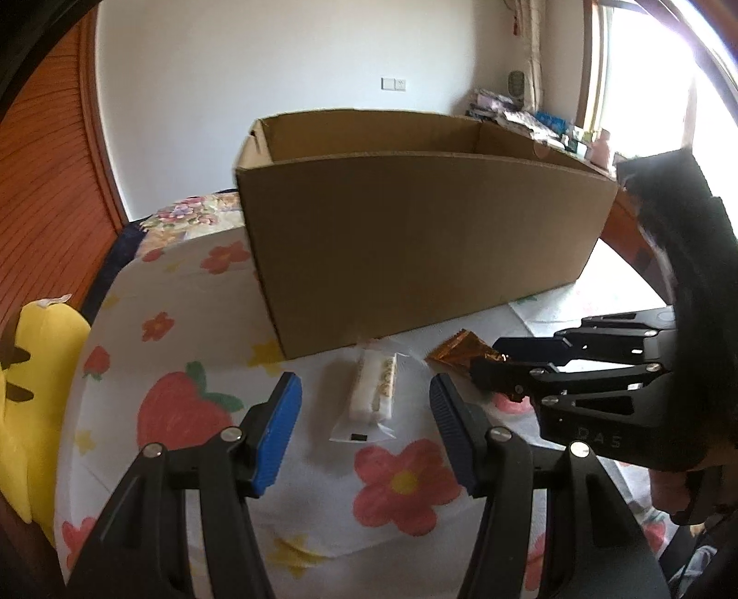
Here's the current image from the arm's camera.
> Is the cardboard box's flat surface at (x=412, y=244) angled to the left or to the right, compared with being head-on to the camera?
to the right
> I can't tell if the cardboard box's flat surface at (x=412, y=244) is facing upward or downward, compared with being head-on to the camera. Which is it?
downward
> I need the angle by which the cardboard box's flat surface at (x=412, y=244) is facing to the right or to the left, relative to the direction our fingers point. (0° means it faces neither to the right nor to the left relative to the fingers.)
to the right by 21°
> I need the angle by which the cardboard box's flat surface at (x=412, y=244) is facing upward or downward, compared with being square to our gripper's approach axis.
downward by 31°
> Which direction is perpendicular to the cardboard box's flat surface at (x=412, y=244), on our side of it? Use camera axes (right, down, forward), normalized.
[0.32, 0.68, -0.66]
